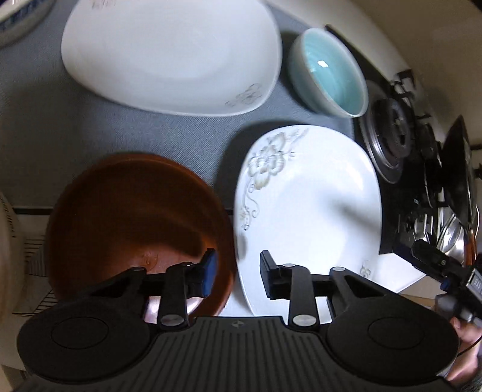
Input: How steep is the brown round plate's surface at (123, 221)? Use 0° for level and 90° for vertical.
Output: 1°
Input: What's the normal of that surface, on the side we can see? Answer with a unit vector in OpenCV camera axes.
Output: (0.49, -0.04, -0.87)
